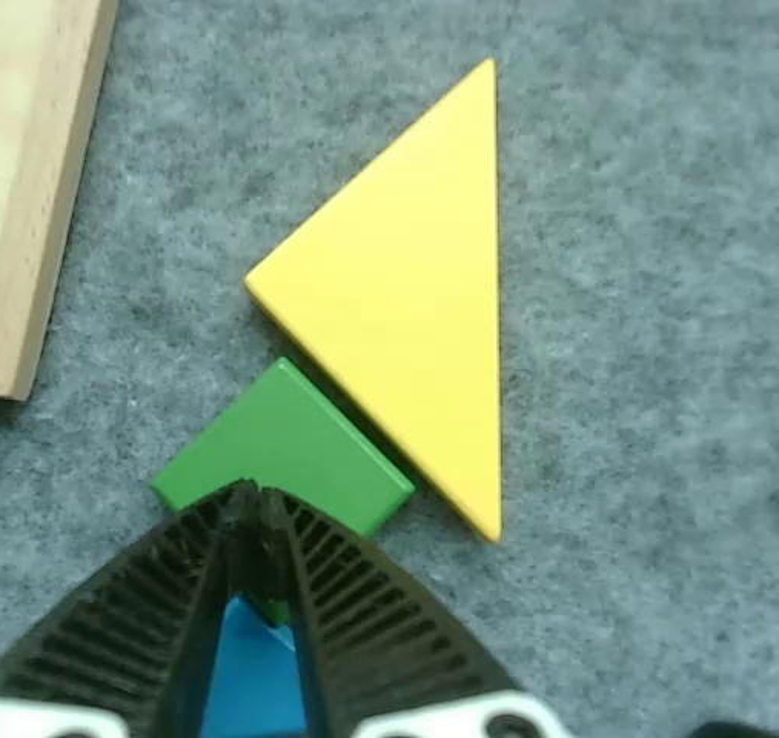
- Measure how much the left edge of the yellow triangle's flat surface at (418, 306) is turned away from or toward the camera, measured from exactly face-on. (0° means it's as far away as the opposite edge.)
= 6° toward
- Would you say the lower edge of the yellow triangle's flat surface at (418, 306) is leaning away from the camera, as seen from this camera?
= no
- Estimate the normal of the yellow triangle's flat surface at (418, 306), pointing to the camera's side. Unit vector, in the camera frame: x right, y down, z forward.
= [0.07, -0.17, -0.98]
